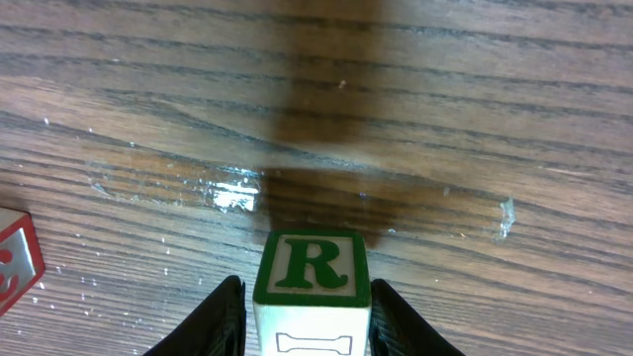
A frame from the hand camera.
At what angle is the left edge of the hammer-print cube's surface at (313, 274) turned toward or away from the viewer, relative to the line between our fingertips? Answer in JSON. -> {"direction": "none", "degrees": 0}
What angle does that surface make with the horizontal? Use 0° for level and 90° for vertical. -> 87°
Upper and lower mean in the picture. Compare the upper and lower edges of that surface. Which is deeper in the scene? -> upper
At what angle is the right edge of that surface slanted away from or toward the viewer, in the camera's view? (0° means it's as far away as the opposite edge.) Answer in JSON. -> {"direction": "toward", "degrees": 1}
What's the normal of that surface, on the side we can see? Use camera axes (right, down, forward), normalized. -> (0.00, -0.85, -0.53)
